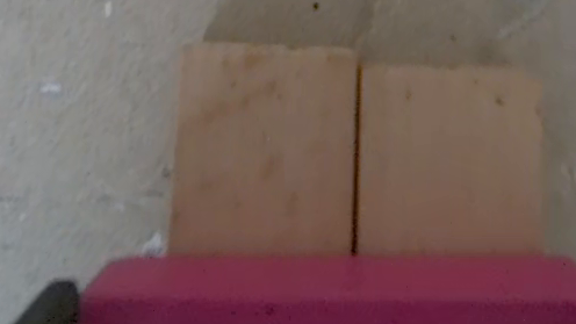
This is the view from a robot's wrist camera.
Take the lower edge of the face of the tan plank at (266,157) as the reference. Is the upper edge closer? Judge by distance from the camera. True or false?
true
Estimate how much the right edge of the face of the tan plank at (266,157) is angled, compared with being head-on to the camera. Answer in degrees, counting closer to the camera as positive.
5
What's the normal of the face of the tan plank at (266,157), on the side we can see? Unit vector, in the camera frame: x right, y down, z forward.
[-0.05, 0.15, -0.99]
